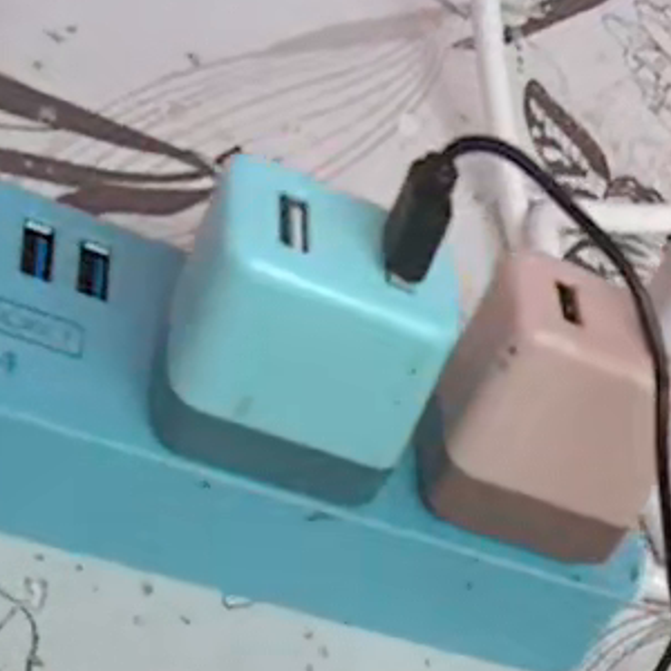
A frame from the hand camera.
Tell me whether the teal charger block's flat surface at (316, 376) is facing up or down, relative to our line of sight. Down.
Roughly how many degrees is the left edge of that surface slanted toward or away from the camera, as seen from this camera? 0°.
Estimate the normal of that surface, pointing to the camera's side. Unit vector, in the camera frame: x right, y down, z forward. (0.00, 0.66, -0.75)
